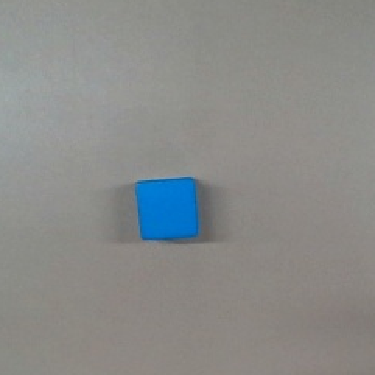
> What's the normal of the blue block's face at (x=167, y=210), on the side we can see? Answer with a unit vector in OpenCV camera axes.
[-0.02, -0.01, -1.00]
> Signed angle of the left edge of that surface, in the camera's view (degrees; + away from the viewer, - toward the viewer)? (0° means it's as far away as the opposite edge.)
3
